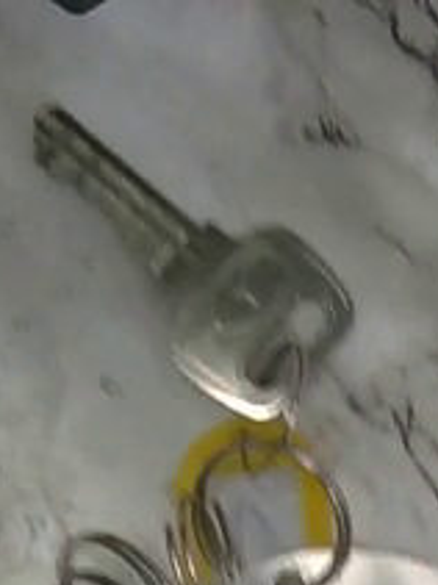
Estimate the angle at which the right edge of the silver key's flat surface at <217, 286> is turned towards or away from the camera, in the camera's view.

7 degrees towards the camera

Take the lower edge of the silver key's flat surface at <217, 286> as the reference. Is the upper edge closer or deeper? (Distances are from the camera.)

deeper

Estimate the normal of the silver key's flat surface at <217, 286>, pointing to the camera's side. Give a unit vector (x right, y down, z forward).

[-0.12, -0.23, -0.97]

